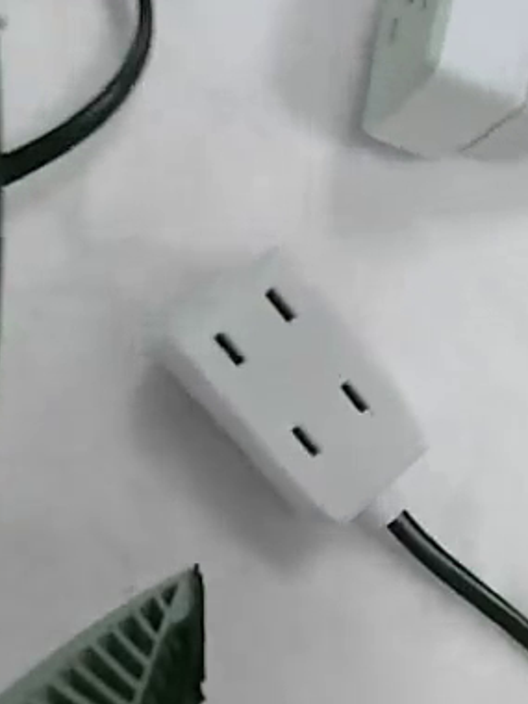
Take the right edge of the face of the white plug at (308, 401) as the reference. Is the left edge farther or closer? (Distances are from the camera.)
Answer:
closer
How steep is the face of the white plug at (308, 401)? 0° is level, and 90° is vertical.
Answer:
5 degrees
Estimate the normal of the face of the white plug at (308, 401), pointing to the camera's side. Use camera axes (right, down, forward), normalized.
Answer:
[0.26, -0.17, -0.95]
